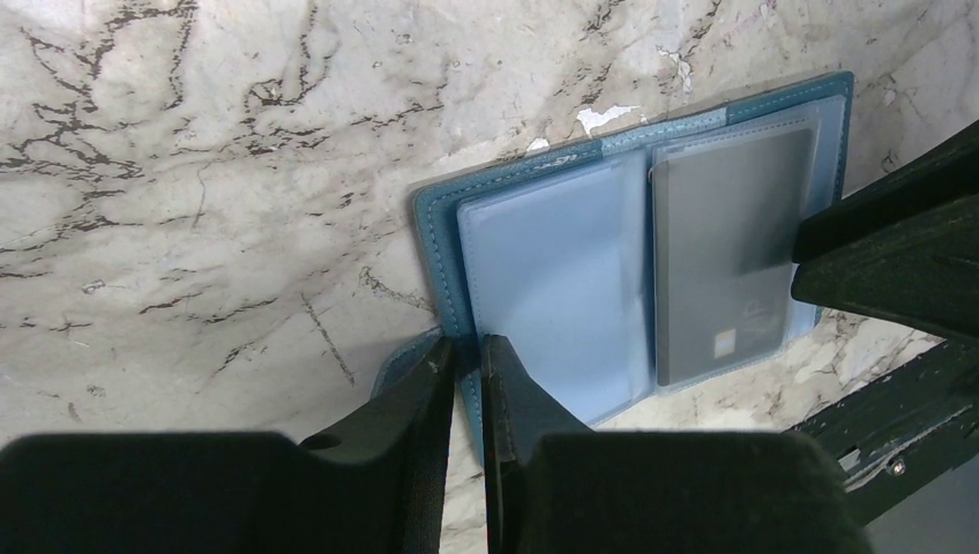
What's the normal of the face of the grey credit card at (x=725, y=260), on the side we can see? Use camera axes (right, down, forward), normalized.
(0.30, 0.34, -0.89)
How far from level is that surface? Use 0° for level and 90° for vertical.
5°
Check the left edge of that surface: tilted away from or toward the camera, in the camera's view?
toward the camera
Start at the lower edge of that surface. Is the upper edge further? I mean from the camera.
no
